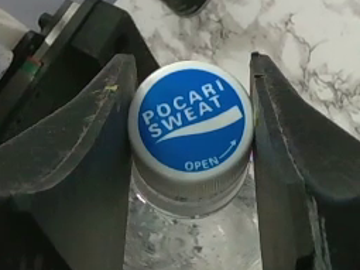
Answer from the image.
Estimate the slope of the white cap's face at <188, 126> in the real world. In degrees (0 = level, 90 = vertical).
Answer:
36°.
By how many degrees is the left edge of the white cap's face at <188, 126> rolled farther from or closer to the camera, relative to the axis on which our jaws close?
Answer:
1° closer.
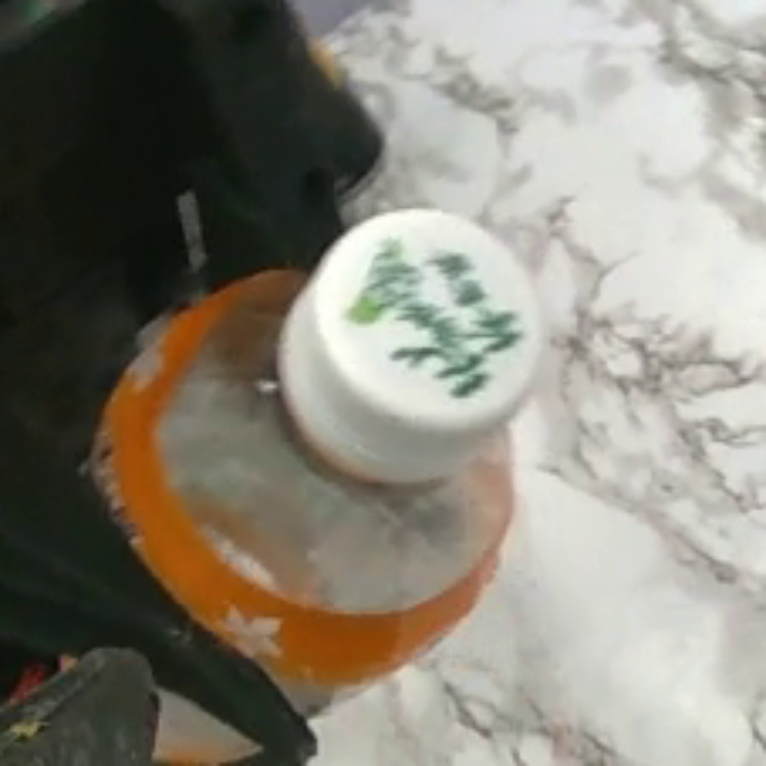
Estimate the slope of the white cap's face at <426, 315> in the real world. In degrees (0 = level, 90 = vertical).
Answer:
48°.
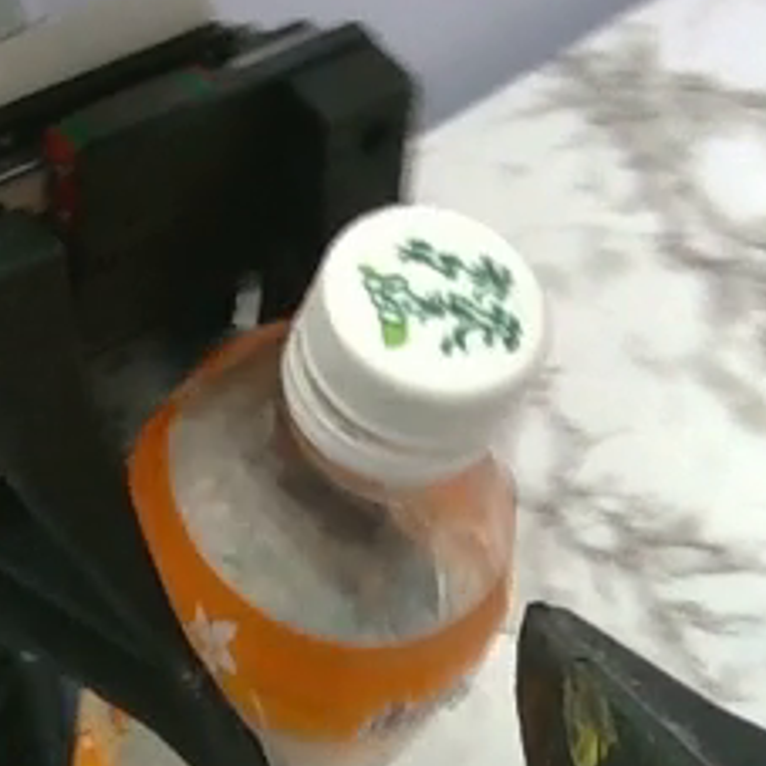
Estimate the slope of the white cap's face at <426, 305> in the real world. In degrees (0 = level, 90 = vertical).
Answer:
39°.
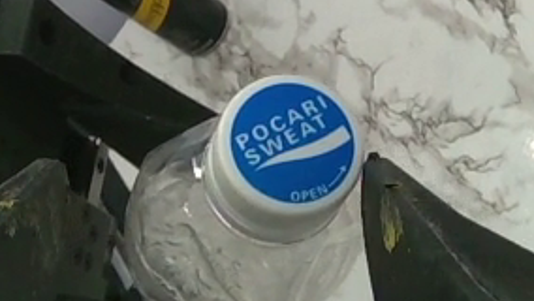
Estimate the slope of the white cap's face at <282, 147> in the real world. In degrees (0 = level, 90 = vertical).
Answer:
45°.
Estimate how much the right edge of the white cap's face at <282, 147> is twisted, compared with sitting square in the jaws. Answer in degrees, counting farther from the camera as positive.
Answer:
5
